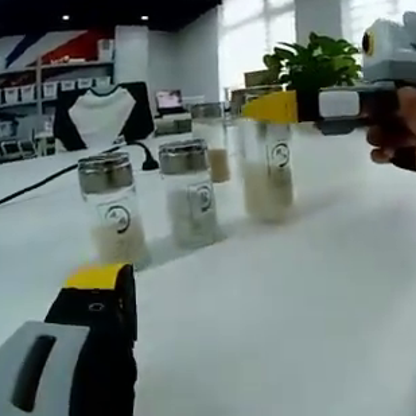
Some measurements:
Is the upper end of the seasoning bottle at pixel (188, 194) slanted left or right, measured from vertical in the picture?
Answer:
left
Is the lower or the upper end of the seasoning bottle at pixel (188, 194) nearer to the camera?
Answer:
upper
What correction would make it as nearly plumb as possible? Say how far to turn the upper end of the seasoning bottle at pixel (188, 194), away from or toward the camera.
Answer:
turn it 5° toward the camera
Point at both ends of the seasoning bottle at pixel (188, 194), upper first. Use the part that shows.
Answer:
(179, 140) and (201, 247)
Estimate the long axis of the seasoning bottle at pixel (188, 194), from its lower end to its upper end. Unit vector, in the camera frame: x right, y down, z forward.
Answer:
(-0.19, -0.94, -0.28)
